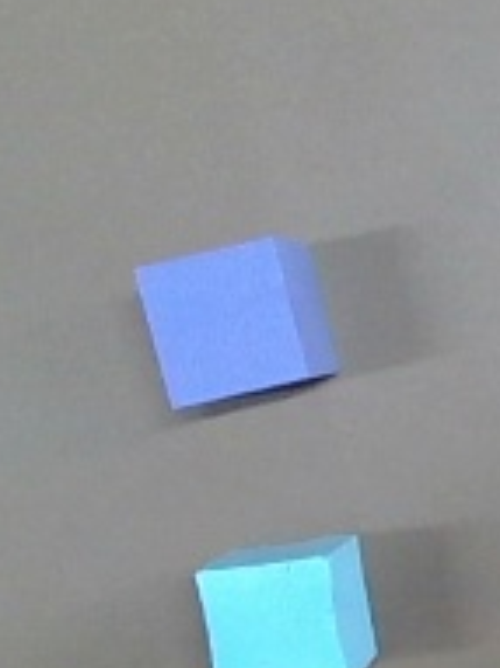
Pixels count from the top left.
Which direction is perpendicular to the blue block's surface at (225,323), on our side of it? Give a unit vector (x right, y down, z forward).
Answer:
(-0.26, 0.04, -0.96)
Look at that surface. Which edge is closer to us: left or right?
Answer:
Right.
